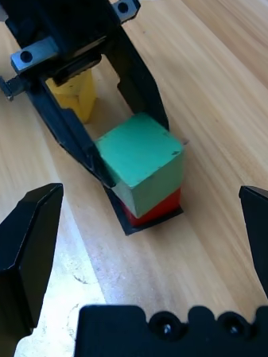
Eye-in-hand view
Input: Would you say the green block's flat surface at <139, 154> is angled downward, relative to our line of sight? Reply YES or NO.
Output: NO
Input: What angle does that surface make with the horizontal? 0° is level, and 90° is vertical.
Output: 4°
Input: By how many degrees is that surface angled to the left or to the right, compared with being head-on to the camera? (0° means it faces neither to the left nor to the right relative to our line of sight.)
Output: Left by 6°
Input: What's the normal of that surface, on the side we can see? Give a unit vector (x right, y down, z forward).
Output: (-0.09, -0.55, -0.83)
